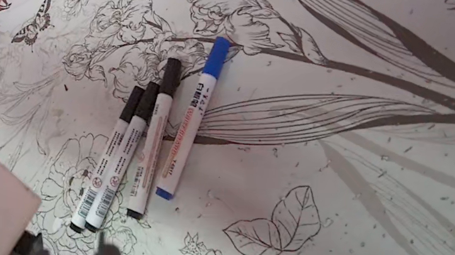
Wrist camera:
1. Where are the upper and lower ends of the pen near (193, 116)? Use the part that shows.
(224, 38) and (162, 197)
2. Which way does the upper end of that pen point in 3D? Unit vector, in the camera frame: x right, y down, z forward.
(0.37, -0.91, 0.19)
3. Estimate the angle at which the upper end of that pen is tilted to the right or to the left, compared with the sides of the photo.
21 deg right
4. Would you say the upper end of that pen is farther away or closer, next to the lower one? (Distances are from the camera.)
Farther away
